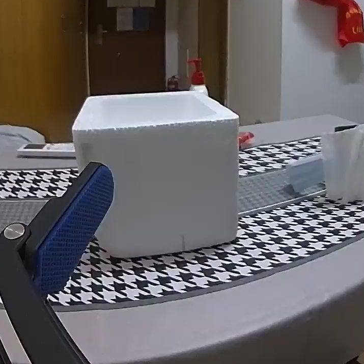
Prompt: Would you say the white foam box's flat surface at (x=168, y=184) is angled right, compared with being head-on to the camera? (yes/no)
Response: Yes

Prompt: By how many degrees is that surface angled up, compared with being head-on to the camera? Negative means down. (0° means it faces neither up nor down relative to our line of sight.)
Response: -26

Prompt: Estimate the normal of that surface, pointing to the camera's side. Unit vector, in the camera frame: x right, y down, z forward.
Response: x=0.21, y=0.43, z=-0.88

